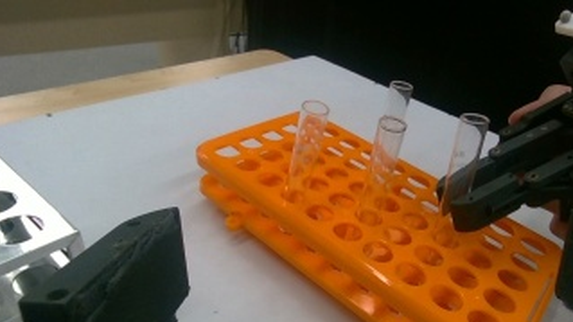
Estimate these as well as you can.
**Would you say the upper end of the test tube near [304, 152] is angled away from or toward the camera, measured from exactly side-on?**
toward

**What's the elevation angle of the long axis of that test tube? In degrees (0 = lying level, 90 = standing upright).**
80 degrees

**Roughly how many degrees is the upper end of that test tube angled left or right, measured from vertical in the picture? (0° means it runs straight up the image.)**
right by 15 degrees

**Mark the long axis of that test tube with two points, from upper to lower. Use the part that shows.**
[318, 101] and [291, 202]

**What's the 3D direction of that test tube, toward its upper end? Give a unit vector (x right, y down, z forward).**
x=0.17, y=-0.75, z=-0.64

